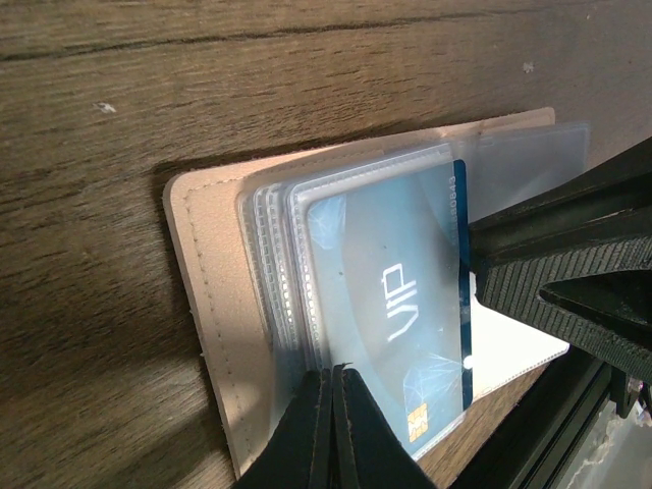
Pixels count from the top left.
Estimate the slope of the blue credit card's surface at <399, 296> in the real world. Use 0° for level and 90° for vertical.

4 degrees

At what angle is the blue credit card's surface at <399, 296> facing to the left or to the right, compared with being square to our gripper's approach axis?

36 degrees right

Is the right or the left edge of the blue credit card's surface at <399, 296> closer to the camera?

Left

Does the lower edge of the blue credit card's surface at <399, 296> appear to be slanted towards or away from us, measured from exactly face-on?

Away

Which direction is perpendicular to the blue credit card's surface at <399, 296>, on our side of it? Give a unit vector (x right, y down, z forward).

(0.57, 0.17, -0.80)

